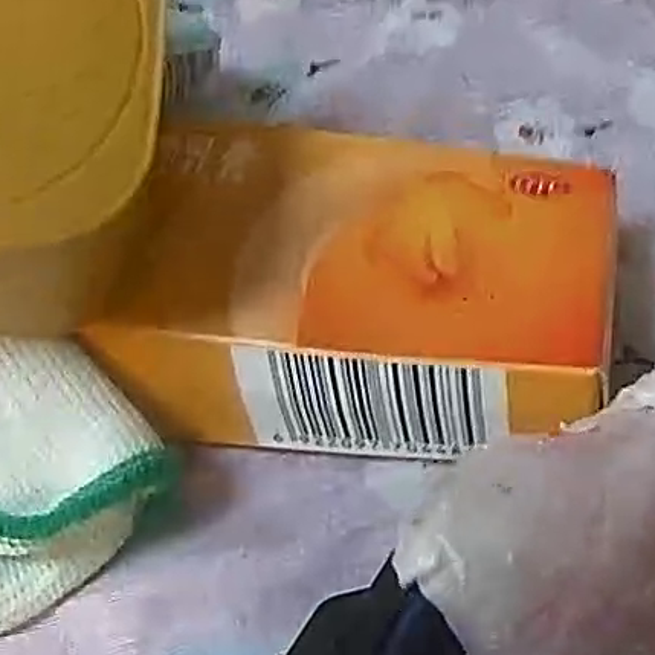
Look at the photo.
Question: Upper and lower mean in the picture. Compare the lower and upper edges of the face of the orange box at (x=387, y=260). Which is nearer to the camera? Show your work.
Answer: Normal (right, down, forward): [-0.15, -0.58, -0.80]
Result: Lower

